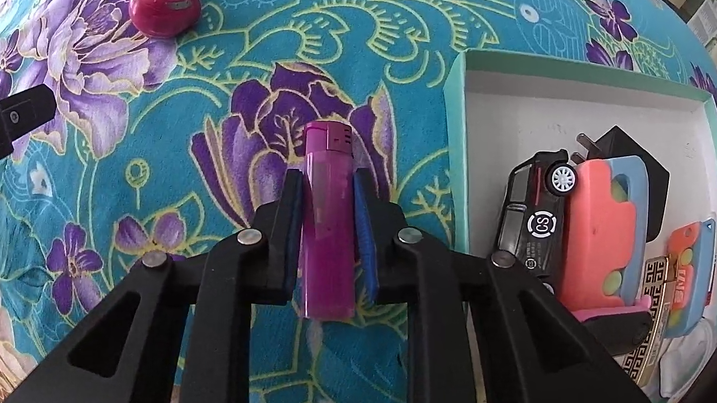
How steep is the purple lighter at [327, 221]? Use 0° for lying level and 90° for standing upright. 1 deg
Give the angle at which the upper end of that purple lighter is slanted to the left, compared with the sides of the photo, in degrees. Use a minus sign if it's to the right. -2
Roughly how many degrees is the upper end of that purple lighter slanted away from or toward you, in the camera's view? away by 5 deg
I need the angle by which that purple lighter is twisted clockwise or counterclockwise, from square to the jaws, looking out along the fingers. CW by 2 deg
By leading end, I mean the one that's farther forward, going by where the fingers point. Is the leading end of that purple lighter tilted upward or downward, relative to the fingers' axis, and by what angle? up by 48 deg
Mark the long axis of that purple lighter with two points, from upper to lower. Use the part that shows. [330, 120] and [324, 319]
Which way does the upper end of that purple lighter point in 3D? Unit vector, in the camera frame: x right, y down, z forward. [-0.01, -0.99, 0.14]
